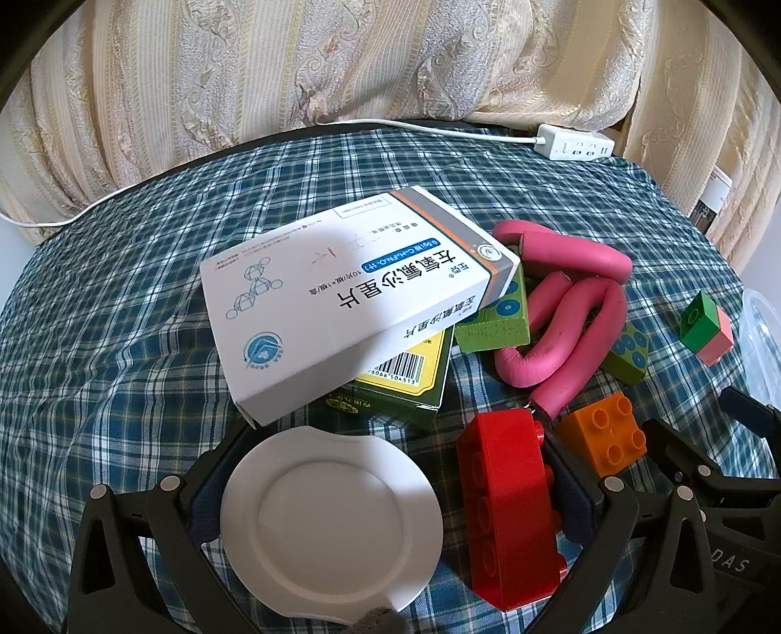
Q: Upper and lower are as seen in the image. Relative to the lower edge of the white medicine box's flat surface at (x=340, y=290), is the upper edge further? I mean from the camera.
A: Yes.
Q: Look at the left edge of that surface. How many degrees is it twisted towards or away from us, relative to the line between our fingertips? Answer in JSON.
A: {"direction": "towards", "degrees": 2}
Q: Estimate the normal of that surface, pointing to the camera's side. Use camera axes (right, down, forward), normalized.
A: [0.04, -0.61, -0.79]
